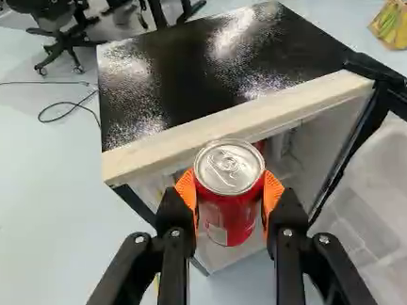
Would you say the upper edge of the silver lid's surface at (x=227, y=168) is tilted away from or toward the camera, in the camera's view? away
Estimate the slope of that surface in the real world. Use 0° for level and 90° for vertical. 4°
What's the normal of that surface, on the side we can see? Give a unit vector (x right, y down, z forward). (-0.10, -0.56, -0.83)
